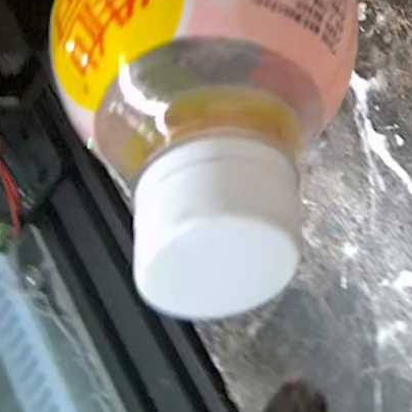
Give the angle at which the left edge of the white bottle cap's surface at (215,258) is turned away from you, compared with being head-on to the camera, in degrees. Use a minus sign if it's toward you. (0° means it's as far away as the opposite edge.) 4
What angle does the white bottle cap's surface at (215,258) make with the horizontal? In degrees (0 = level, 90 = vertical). 58 degrees.
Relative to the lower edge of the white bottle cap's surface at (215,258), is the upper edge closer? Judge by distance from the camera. Yes.
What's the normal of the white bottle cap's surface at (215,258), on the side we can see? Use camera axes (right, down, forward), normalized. x=-0.06, y=0.75, z=-0.66
